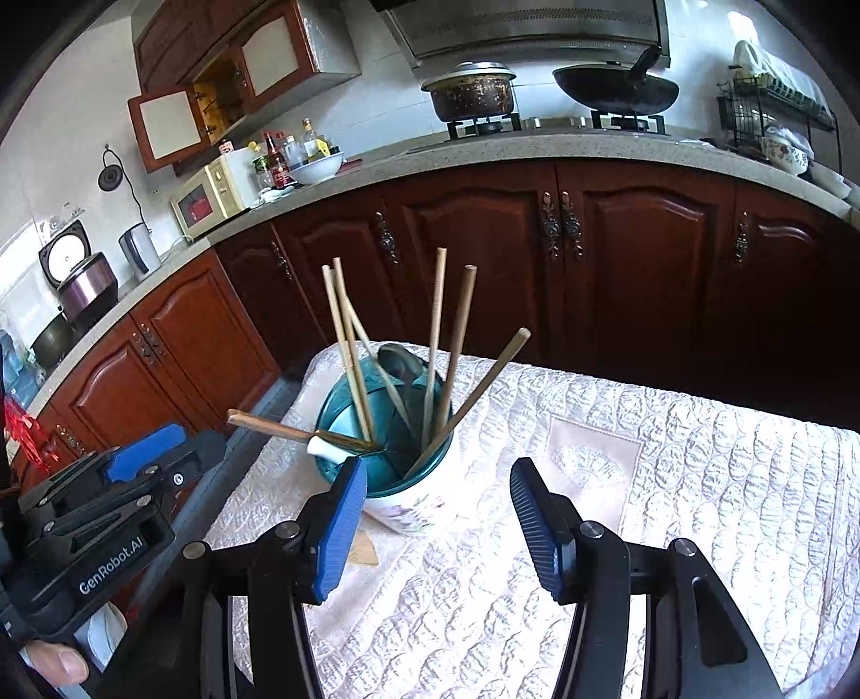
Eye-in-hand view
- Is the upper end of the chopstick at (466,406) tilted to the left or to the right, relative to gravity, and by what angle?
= right by 36°
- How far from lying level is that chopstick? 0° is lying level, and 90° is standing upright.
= 52°
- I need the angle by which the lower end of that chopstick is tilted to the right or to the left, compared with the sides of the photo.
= left by 39°
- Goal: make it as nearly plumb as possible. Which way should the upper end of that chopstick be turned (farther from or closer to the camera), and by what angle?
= turn it farther from the camera by 15°
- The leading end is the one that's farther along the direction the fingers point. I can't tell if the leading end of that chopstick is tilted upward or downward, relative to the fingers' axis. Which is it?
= down
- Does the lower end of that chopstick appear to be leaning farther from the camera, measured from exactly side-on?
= yes
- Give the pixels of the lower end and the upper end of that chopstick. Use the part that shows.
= (404,481) and (527,329)
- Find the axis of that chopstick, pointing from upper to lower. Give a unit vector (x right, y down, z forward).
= [-0.39, 0.69, 0.61]
